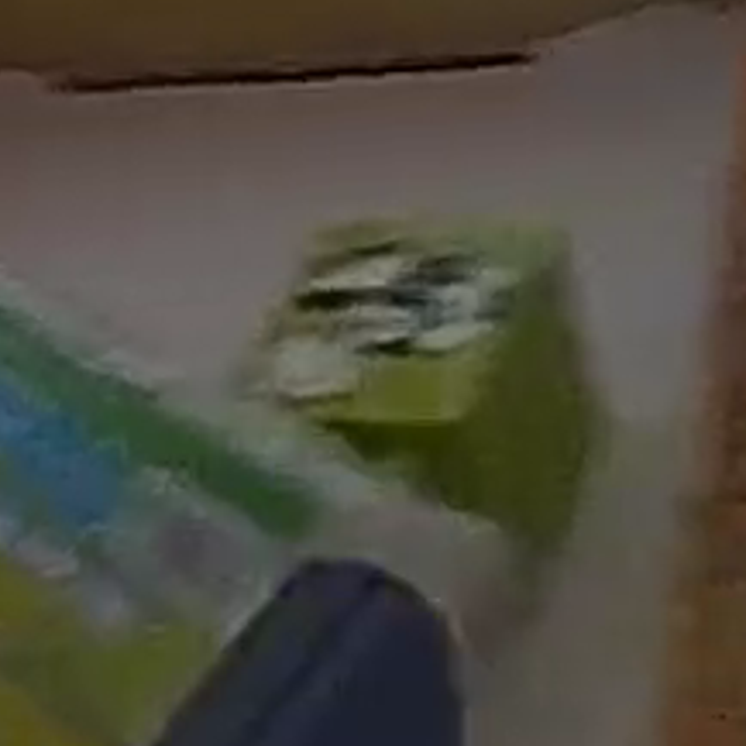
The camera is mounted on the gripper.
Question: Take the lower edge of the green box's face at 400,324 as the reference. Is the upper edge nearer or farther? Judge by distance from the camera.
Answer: Farther

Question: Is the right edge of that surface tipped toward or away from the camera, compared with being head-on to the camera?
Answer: Toward

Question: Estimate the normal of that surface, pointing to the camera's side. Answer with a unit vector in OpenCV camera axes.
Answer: (-0.25, -0.77, -0.59)

